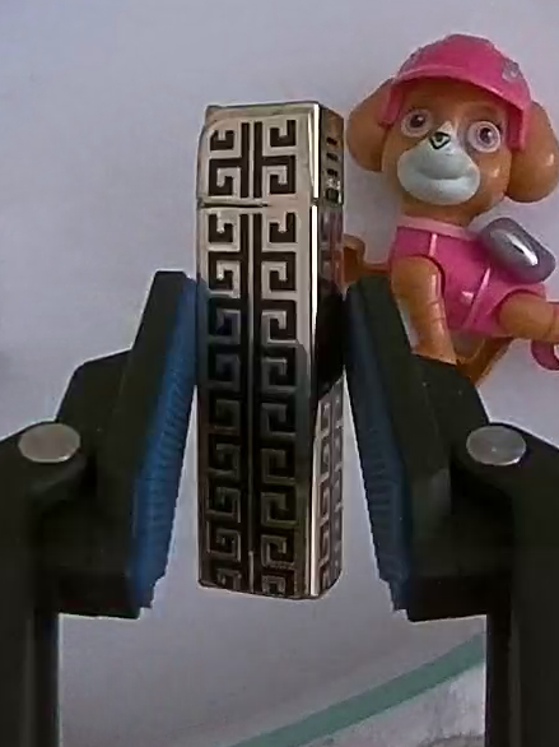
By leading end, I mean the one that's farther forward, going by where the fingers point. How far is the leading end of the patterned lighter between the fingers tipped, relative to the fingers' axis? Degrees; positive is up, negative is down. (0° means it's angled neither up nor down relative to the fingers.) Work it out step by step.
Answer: Ends: upper (274, 101); lower (265, 599)
Axis, lower to upper (right, down, forward): [0.02, -0.99, -0.13]
Fingers: [-0.02, -0.58, 0.81]
Result: 62
